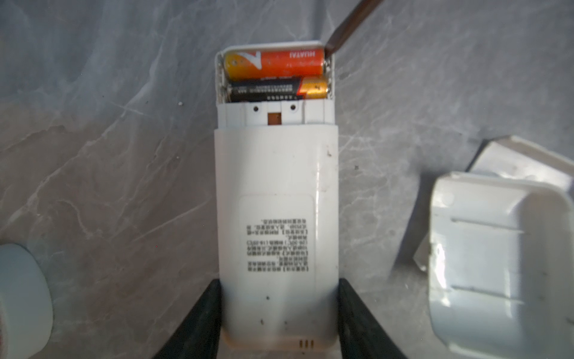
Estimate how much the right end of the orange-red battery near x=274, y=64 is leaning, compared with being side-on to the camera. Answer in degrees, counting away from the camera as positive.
-4

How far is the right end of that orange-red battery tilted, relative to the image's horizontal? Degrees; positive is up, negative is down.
3

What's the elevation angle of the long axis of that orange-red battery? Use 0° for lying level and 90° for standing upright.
12°

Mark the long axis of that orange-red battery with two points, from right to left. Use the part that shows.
x=324, y=61 and x=224, y=67

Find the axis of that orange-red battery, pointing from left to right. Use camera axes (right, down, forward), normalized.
x=1.00, y=-0.02, z=-0.03

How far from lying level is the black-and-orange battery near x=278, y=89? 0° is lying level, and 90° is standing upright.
11°

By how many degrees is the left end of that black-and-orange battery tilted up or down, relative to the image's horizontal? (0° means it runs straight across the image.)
3° down

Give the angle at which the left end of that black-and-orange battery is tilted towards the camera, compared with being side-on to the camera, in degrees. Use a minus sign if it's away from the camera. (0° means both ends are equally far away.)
-5

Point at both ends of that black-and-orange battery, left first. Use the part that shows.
x=228, y=92 and x=328, y=87

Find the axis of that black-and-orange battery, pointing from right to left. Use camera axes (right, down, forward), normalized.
x=-1.00, y=0.02, z=0.05

